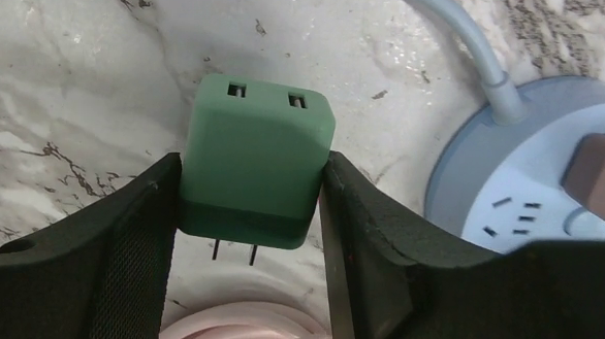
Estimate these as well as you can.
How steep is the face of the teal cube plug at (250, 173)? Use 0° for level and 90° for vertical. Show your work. Normal (right, down, forward): x=0.08, y=0.48, z=-0.87
Up: x=0.21, y=0.49, z=-0.85
Result: 8°.
